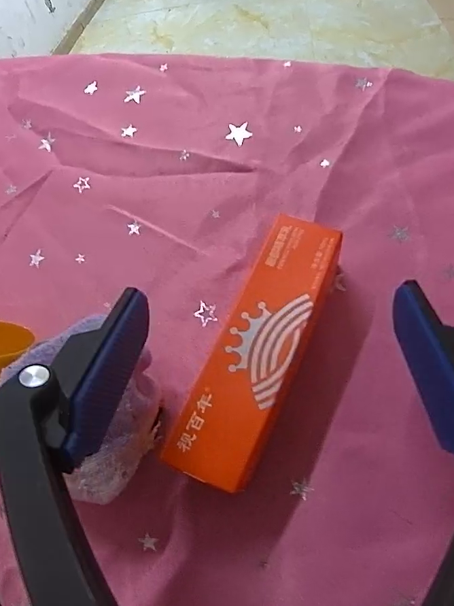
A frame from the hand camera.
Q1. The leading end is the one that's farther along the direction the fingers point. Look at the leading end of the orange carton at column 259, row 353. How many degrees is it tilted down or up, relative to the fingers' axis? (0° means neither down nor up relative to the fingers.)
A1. 39 deg up

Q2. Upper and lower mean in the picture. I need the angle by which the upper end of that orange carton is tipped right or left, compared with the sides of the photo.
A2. 24 deg right

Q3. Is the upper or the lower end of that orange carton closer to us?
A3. the lower end

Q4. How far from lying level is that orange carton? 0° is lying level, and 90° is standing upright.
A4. 0 deg

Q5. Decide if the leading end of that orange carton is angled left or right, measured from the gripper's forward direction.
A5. right

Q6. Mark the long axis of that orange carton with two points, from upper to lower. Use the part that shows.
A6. column 316, row 222 and column 199, row 480

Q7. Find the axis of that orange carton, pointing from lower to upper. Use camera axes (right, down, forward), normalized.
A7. (0.43, -0.86, 0.28)

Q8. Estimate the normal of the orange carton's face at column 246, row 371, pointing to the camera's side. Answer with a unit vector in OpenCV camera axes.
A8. (-0.18, -0.38, -0.91)

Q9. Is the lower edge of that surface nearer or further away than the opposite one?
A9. nearer

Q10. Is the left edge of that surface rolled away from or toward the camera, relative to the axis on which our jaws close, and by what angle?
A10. 6 deg away from the camera

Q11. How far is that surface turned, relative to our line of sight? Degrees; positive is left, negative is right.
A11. 8

